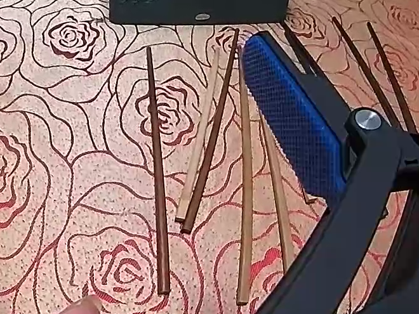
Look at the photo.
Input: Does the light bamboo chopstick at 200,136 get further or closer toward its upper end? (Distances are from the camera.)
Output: further
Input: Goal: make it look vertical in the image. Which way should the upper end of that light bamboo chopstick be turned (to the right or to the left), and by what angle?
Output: turn it left by 13 deg
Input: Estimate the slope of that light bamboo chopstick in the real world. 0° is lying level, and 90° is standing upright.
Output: 0 deg
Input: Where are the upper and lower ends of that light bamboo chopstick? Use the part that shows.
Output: 217,48 and 177,222
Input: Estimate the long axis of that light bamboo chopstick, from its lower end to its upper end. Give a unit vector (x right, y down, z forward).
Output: [0.13, -0.78, 0.61]
